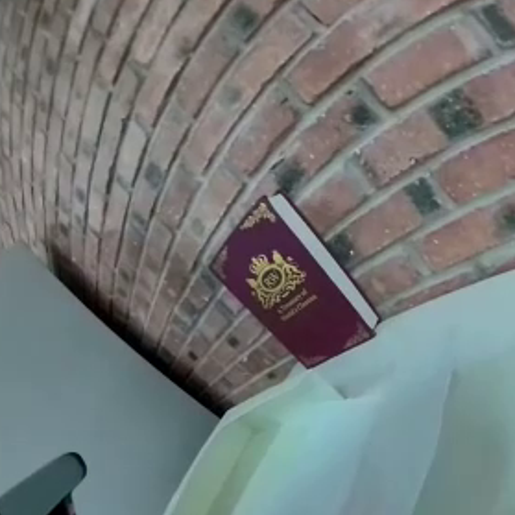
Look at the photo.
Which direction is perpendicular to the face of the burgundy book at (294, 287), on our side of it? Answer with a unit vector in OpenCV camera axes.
x=-0.56, y=0.39, z=-0.73

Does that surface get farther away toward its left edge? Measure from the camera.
Yes.

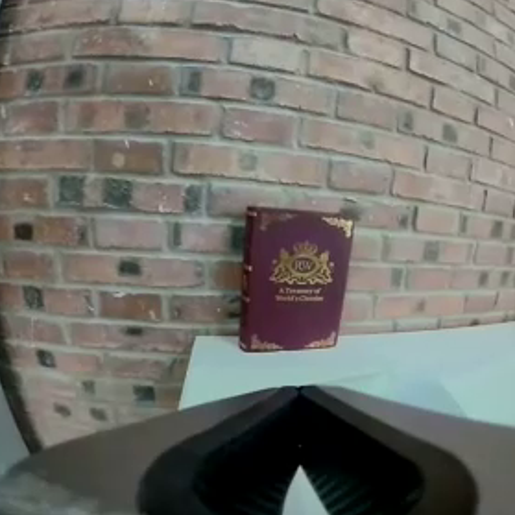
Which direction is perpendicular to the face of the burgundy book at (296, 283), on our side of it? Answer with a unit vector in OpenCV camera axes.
x=0.15, y=0.22, z=-0.96

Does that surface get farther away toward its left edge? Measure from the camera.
No.

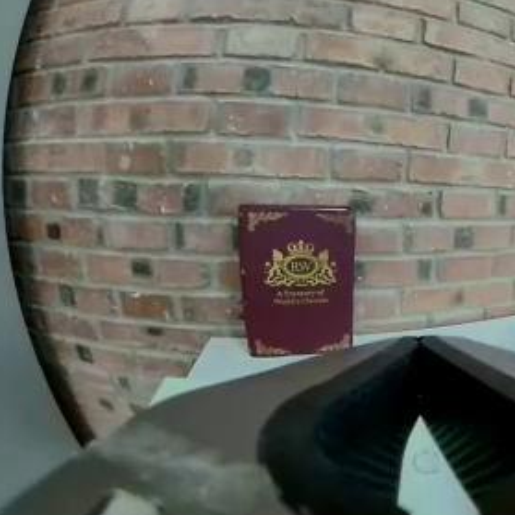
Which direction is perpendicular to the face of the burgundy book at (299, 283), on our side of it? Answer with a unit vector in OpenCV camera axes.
x=-0.16, y=0.29, z=-0.94

